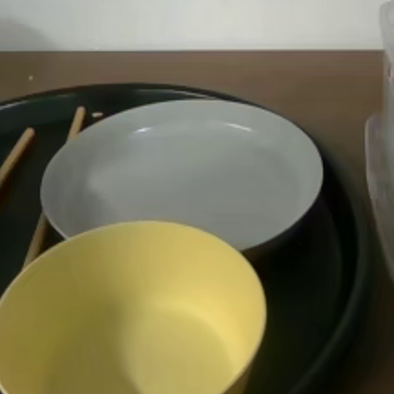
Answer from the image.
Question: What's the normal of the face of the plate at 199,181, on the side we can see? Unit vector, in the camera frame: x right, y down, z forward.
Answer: [-0.05, -0.79, -0.61]

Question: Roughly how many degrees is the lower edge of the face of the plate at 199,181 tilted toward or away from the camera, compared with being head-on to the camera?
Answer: toward the camera by 54°

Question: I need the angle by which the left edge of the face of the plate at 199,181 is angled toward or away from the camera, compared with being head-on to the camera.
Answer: away from the camera by 5°

